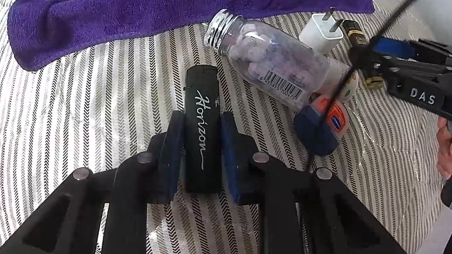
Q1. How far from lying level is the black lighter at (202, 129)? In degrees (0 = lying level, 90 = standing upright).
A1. 2 deg

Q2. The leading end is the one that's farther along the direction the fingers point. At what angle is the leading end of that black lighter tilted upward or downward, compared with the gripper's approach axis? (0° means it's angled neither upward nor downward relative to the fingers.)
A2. Up by 46 deg

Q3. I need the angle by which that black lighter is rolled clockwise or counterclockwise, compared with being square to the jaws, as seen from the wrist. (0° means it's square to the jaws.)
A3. 0 deg

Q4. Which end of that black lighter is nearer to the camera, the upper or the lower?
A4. Lower

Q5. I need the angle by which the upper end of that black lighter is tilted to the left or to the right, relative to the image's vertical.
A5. 0 deg

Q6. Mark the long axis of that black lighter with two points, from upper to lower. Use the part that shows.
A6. (202, 65) and (202, 193)

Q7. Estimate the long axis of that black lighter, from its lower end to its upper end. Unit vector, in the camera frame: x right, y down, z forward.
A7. (-0.04, -0.98, 0.20)

